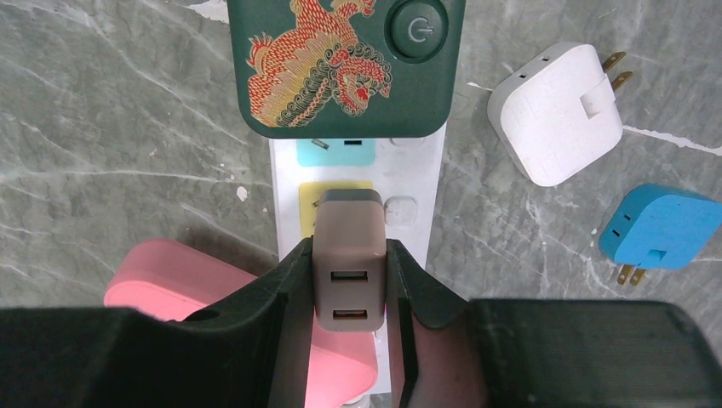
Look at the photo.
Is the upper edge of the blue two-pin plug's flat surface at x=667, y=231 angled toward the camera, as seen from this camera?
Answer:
yes
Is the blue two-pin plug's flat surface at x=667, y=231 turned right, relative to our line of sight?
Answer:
yes
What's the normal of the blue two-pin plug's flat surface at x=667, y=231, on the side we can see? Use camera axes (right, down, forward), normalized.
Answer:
(0.11, 0.49, -0.87)
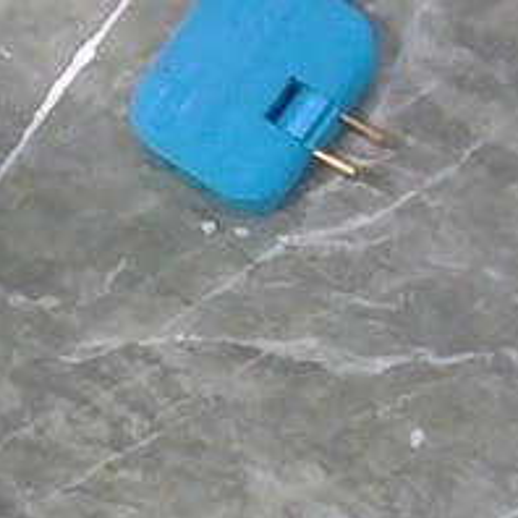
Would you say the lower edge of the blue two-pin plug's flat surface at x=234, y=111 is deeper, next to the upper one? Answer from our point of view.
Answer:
no
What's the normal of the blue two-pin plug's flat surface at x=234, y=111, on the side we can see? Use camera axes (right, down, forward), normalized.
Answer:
(-0.09, -0.29, -0.95)
